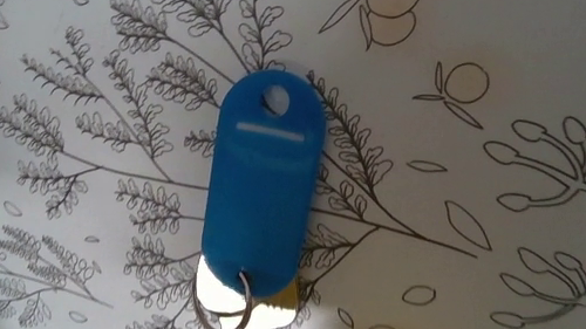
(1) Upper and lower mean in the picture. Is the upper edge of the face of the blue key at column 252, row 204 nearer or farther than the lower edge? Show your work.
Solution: Normal (right, down, forward): x=-0.24, y=0.16, z=-0.96
Result: Nearer.
